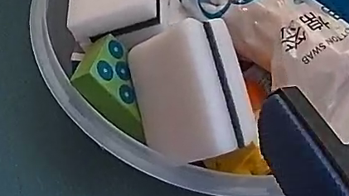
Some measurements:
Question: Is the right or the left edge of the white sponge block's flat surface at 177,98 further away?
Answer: left

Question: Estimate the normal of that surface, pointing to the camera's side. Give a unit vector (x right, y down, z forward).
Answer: x=-0.67, y=0.09, z=-0.74

